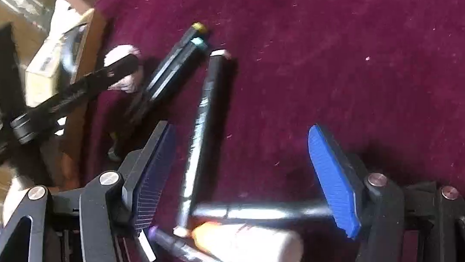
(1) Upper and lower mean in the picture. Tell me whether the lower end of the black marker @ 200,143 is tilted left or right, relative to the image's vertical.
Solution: left
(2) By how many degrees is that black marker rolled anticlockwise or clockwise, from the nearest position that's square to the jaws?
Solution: clockwise by 14 degrees
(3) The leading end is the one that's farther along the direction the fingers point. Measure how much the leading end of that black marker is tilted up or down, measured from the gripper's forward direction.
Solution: up by 47 degrees
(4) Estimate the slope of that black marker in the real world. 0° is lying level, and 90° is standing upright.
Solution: 1 degree
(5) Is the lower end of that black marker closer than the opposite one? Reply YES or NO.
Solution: YES
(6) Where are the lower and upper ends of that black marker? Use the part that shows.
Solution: 179,236 and 223,49
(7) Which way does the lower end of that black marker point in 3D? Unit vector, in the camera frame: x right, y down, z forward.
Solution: x=-0.20, y=0.96, z=-0.20
